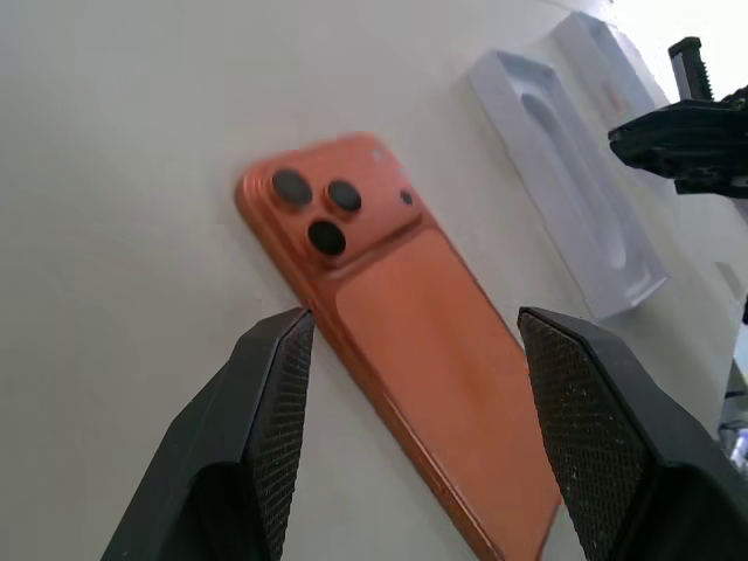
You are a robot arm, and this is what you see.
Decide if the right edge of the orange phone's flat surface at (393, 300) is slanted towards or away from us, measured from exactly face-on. Away.
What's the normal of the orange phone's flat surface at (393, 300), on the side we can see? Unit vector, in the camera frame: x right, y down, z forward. (0.63, -0.35, -0.69)
